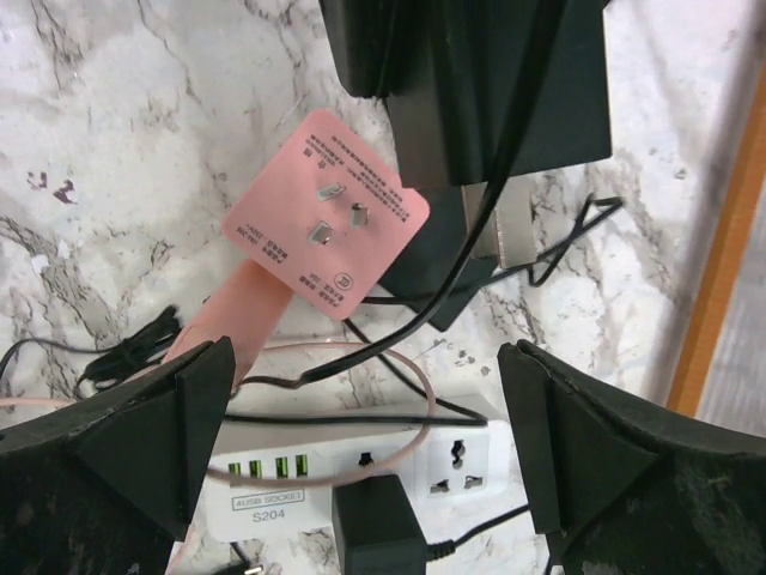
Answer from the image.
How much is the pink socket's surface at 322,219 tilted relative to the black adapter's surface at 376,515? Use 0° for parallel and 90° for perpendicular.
87°.
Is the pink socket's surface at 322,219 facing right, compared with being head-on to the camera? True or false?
True.
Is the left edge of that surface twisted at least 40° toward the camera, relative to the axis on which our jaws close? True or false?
False.
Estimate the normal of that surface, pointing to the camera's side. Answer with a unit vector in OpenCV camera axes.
[0.30, 0.25, -0.92]
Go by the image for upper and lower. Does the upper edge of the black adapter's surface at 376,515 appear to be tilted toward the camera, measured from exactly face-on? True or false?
False.
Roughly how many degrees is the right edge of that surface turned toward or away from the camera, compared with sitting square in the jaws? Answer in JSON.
{"direction": "away", "degrees": 4}
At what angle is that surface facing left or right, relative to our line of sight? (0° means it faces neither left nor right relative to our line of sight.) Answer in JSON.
{"direction": "right", "degrees": 4}
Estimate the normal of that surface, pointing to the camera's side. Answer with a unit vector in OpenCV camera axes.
[0.04, -0.98, -0.19]
